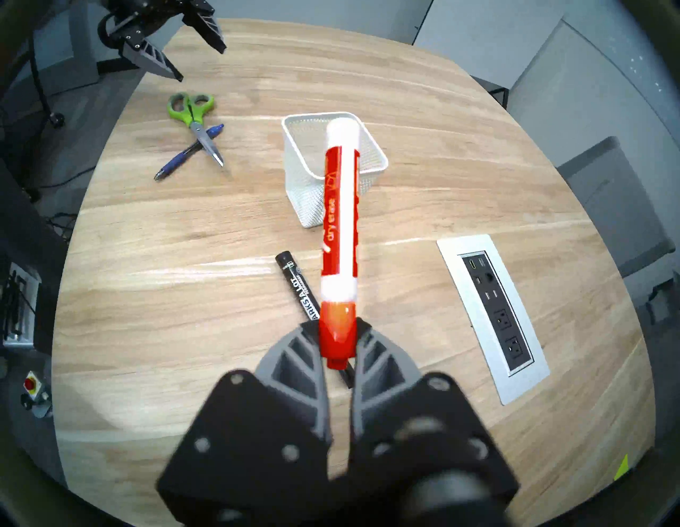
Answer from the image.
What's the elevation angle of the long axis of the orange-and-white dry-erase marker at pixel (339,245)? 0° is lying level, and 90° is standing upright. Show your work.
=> Ends: lower (337,369); upper (342,117)
Axis, upper to lower (right, down, forward): (-0.02, 0.99, -0.17)
Up: (0.27, -0.43, -0.86)
Result: 16 degrees
